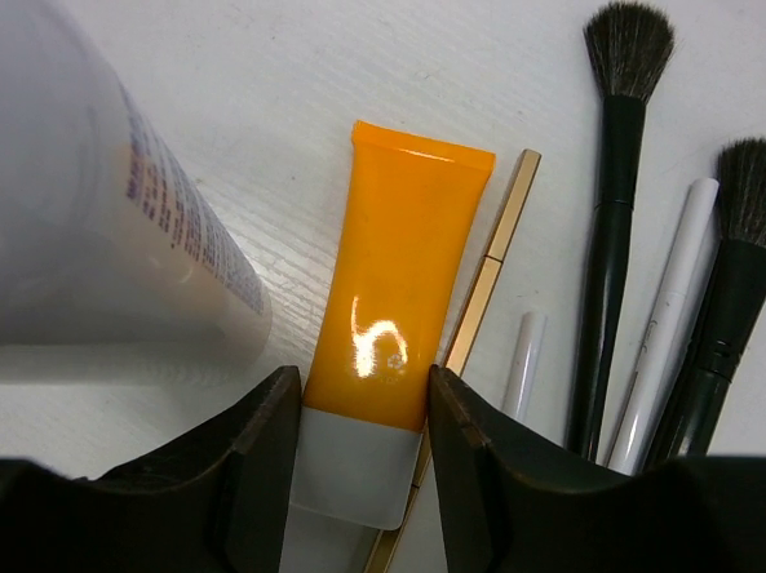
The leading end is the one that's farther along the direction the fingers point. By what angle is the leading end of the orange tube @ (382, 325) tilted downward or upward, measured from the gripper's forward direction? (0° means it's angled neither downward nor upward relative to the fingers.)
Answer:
Up by 36 degrees
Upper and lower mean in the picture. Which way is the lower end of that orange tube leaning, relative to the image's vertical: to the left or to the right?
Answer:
Left
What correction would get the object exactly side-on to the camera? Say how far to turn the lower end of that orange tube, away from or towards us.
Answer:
Turn it away from us by 4 degrees
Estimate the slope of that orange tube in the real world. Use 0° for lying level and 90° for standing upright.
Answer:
5 degrees
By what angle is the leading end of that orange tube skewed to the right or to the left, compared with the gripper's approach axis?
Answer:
Right by 16 degrees
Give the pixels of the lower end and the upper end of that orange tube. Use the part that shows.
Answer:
(339, 518) and (424, 135)
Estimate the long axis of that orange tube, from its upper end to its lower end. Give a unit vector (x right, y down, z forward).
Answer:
(-0.22, 0.97, -0.13)
